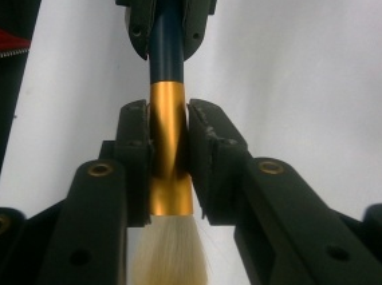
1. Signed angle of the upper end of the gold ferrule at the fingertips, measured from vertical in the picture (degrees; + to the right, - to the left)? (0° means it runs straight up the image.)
-2
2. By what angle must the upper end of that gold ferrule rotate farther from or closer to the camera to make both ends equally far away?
Turn it 7 degrees closer to the camera.
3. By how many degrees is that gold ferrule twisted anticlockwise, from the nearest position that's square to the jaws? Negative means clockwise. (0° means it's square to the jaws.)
1
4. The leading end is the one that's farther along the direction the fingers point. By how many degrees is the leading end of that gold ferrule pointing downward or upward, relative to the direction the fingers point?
62 degrees up.
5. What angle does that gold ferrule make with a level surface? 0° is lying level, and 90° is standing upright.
1 degree.
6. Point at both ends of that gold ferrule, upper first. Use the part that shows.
(167, 82) and (171, 214)
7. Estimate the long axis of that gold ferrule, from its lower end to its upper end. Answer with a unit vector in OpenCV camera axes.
x=-0.04, y=-0.99, z=0.13
